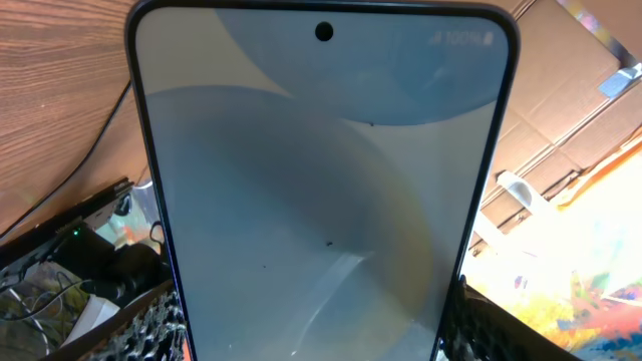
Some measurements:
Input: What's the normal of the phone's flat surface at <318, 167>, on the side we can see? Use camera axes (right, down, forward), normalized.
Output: x=-0.01, y=0.40, z=-0.92
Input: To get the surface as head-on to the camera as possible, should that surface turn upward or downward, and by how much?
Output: turn it 21° upward
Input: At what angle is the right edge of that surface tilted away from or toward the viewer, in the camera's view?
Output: 1° toward the viewer
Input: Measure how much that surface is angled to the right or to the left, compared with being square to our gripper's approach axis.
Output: 0°
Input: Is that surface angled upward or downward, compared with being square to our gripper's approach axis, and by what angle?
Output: 2° upward
